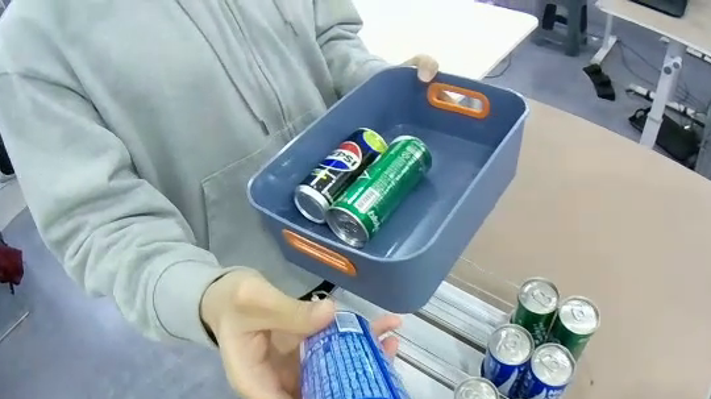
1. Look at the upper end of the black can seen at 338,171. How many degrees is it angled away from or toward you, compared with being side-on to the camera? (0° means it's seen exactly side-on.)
35° away
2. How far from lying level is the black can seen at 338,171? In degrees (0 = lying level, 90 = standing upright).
3°
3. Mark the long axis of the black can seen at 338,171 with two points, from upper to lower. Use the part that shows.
377,132 and 299,211
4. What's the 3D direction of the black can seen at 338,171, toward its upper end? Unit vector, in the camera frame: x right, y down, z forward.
(0.55, -0.62, 0.55)
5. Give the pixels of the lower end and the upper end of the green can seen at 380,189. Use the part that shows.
339,238 and 421,141
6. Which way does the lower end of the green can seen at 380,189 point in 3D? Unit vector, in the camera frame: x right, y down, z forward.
(-0.55, 0.64, -0.53)
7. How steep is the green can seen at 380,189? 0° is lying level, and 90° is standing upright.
1°
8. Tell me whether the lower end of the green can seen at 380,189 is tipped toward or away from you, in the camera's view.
toward
